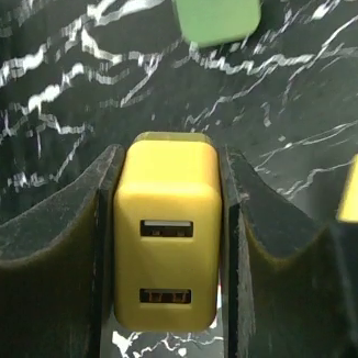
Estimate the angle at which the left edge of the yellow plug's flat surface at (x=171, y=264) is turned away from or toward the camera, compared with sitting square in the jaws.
0°
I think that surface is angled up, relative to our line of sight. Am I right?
no
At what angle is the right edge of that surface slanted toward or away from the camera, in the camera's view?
2° toward
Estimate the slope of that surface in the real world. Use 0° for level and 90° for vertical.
38°
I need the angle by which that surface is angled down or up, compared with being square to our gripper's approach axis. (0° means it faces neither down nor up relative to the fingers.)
35° up
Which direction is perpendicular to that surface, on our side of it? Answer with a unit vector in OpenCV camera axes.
[-0.03, 0.42, -0.91]
